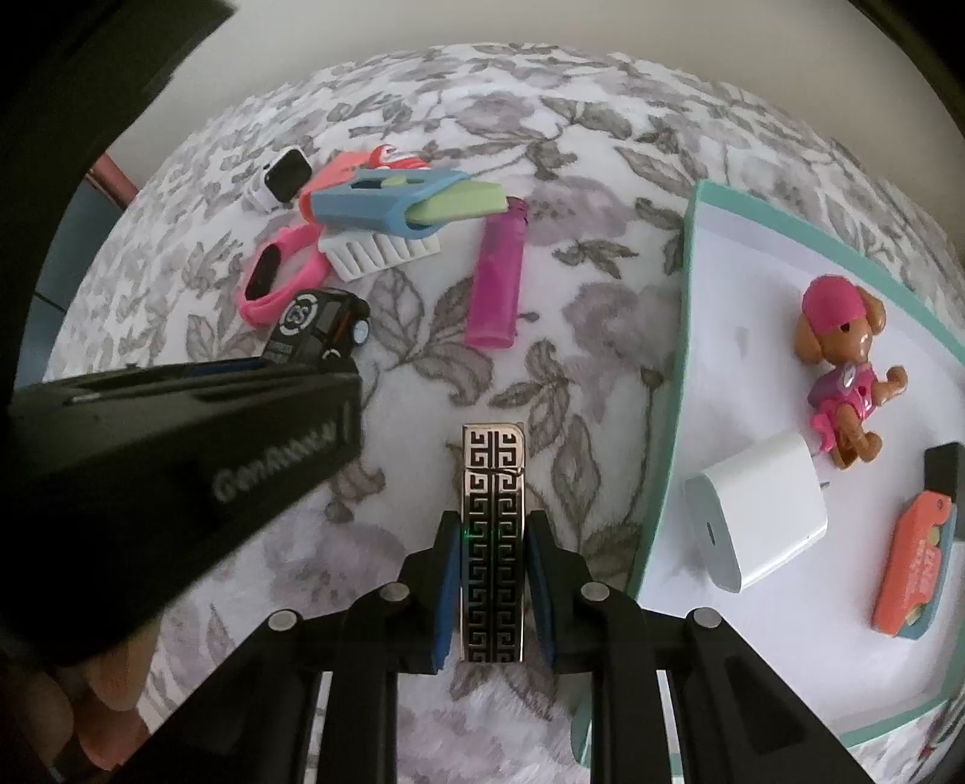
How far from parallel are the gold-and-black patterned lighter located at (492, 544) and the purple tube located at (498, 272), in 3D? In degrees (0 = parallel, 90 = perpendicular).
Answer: 7 deg
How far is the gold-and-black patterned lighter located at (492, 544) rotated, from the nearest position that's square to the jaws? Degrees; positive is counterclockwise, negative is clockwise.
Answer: -1
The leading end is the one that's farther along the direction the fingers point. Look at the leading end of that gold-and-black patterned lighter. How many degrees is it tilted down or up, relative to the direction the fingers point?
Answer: up by 63 deg
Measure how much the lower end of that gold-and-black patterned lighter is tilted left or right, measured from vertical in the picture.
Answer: left by 1 deg
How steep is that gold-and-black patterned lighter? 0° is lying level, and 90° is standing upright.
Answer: 2 deg
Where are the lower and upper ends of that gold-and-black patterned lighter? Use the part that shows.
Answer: (491, 662) and (494, 424)
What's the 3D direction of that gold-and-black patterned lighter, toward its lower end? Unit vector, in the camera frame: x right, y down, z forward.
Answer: x=-0.02, y=0.95, z=-0.30
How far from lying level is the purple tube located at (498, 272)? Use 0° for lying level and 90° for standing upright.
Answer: 1 deg
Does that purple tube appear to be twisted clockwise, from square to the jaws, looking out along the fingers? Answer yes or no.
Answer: yes
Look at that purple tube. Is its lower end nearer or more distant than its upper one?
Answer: nearer
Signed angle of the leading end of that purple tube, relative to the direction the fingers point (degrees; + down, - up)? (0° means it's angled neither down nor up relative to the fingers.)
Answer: -64
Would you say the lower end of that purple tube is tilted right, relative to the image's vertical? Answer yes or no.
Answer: no
